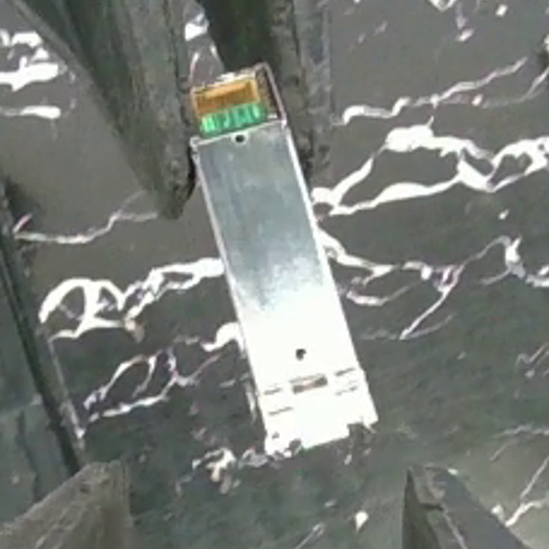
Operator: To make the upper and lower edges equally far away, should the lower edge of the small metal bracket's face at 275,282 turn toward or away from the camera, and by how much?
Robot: turn it 20 deg away from the camera
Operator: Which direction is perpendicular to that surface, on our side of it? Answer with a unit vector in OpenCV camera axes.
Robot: x=-0.10, y=-0.36, z=-0.93
